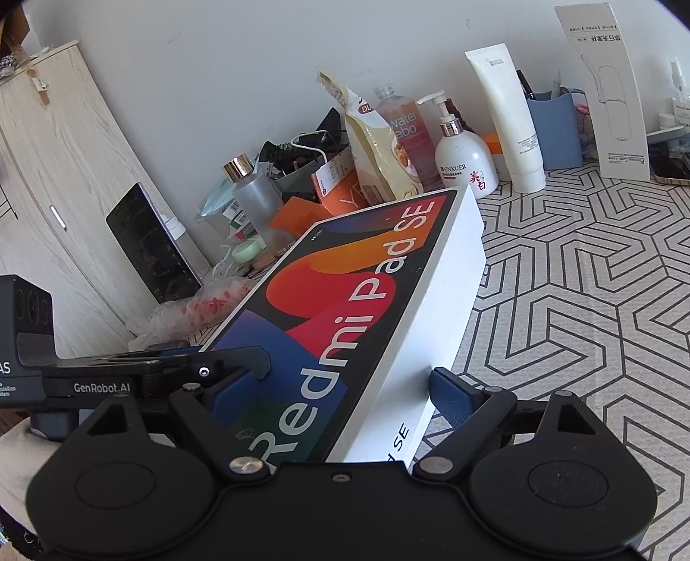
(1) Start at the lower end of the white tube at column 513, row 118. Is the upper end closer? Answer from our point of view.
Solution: Yes.
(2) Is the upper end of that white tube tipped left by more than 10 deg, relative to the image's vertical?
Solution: Yes.
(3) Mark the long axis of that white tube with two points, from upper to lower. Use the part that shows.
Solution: column 484, row 47 and column 533, row 192
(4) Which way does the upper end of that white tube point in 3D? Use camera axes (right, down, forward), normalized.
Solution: [-0.43, -0.79, -0.43]
